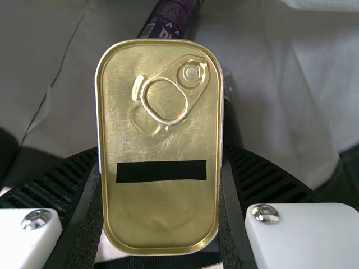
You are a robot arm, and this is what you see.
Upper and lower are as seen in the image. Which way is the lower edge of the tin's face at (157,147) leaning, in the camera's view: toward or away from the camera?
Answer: away from the camera
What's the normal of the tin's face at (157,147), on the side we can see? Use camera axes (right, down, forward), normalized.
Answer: x=0.06, y=0.11, z=-0.99
